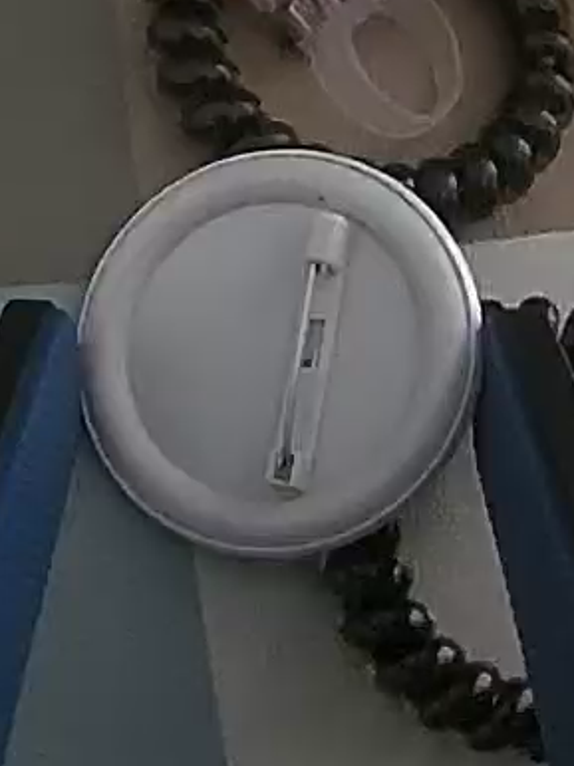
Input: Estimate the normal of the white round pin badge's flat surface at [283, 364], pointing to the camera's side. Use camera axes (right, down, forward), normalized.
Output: [-0.03, -0.03, -1.00]
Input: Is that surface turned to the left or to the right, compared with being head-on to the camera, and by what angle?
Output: 2 degrees left
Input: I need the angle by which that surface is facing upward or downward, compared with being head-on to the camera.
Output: 3 degrees up
